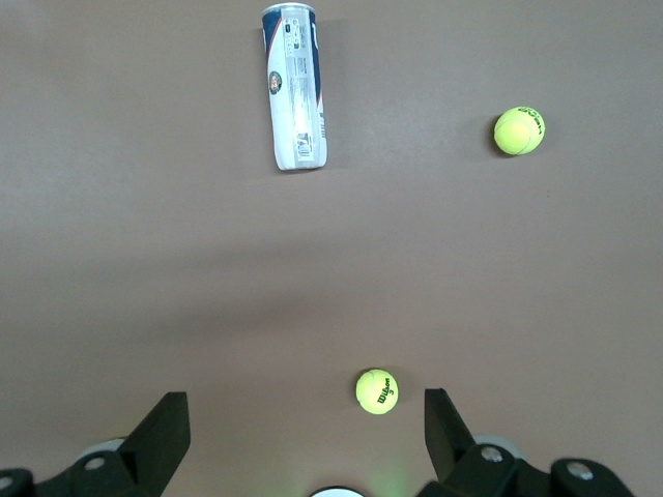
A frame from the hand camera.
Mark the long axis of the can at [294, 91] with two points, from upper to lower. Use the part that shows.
[286, 2] and [302, 168]

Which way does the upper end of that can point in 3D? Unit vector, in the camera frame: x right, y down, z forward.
(-0.08, -0.97, -0.25)

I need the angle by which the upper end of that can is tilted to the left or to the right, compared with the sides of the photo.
5 degrees left

